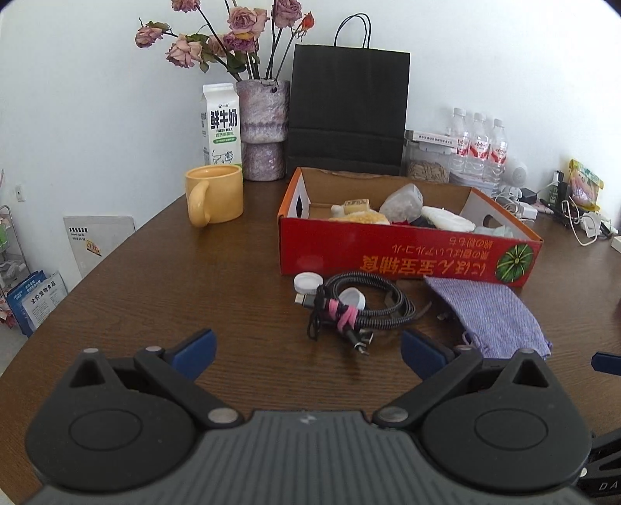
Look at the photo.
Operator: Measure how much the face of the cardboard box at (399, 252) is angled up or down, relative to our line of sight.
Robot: 32° down
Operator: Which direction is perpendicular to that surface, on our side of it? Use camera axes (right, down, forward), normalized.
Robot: (-0.05, 0.52, -0.85)
